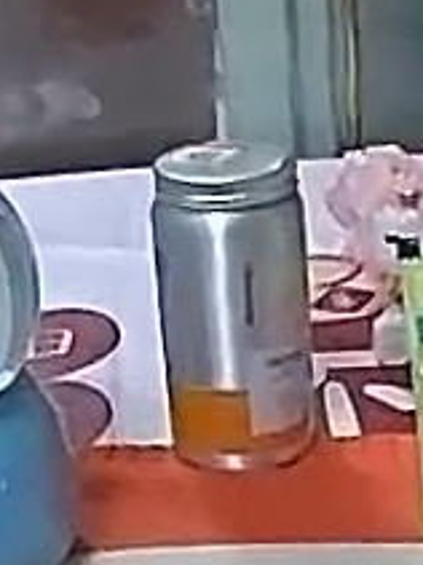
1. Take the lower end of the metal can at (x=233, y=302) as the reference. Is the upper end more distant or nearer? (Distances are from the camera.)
nearer
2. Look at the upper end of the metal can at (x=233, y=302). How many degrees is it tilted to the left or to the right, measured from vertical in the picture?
left by 5°
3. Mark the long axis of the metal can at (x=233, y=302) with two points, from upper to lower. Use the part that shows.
(x=219, y=140) and (x=247, y=466)
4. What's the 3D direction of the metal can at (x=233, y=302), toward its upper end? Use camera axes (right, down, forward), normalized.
(-0.08, -0.94, -0.33)
